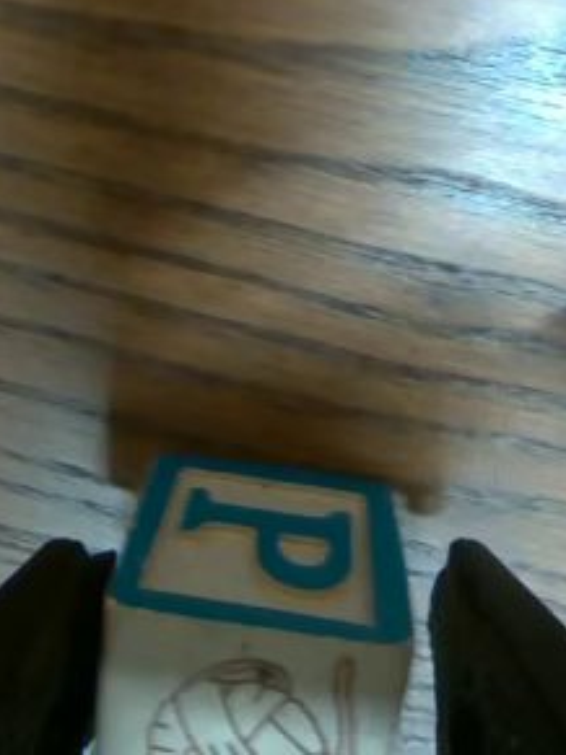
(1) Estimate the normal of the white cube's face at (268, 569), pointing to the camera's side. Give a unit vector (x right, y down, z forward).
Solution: [0.11, -0.88, -0.46]
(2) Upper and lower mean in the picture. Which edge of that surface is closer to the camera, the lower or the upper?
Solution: Lower.
